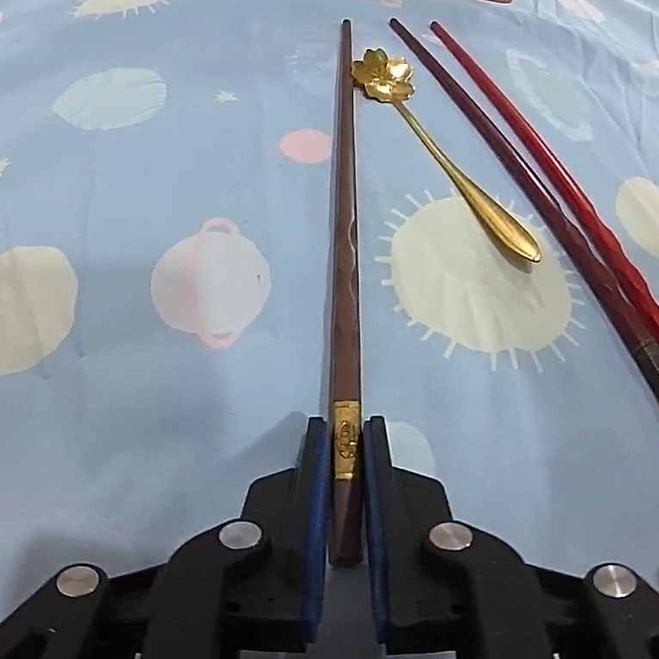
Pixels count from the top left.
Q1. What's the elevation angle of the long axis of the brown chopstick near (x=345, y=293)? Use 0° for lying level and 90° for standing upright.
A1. 2 degrees.

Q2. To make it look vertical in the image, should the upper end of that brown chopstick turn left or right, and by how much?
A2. 0 degrees.

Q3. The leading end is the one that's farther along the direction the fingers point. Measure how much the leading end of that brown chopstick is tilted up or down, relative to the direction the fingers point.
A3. 39 degrees up.

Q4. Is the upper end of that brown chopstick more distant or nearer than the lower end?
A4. More distant.

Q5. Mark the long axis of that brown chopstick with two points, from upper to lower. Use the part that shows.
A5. (x=344, y=20) and (x=346, y=567)

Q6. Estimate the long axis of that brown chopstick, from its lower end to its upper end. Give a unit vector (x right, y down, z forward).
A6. [0.01, -0.85, 0.53]

